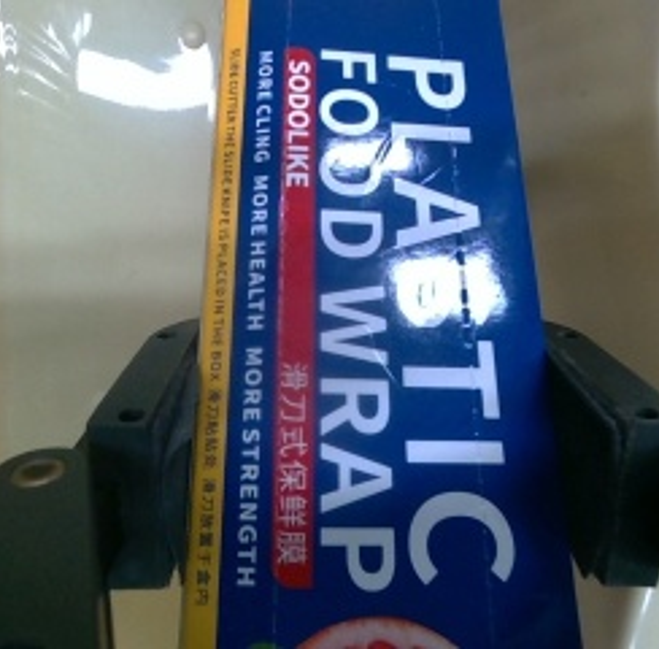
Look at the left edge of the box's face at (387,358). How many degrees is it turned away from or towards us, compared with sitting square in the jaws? Towards by 4 degrees.
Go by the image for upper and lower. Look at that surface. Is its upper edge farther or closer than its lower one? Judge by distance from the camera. Farther.
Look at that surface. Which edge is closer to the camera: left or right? Left.
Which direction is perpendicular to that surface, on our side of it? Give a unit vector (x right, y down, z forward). [0.11, -0.25, -0.96]
